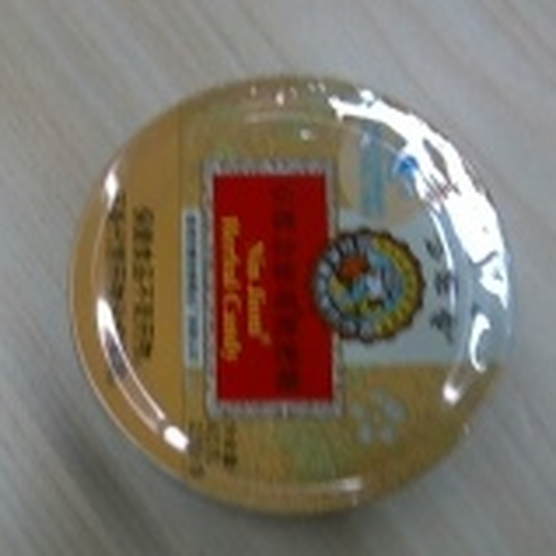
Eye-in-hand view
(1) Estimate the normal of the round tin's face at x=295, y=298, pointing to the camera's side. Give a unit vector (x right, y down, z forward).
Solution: (0.09, -0.21, -0.97)
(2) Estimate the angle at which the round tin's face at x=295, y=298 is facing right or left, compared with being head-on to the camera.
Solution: right by 7 degrees
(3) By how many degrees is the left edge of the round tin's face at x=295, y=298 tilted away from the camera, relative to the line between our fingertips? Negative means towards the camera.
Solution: 1
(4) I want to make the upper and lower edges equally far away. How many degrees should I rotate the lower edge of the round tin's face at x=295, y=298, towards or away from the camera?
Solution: turn it away from the camera by 11 degrees
